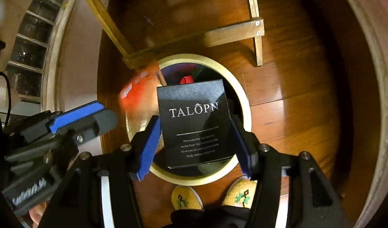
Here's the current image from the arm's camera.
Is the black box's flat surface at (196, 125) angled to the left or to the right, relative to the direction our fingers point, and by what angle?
1° right.
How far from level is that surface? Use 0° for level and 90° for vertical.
25°.
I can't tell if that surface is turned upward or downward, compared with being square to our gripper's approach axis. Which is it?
Up.
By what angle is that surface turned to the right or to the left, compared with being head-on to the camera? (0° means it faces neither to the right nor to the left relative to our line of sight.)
2° right.
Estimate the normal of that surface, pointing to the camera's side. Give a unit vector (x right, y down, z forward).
x=0.01, y=-0.19, z=-0.98
